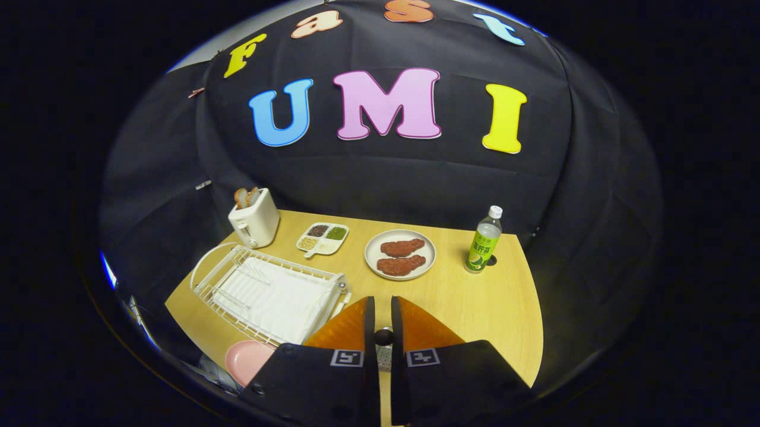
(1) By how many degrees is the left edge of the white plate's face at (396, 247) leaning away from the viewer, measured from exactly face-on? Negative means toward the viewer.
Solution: 4
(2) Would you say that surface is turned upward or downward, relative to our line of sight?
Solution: Up.
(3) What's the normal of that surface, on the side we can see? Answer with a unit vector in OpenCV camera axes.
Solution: (-0.11, -0.81, -0.57)
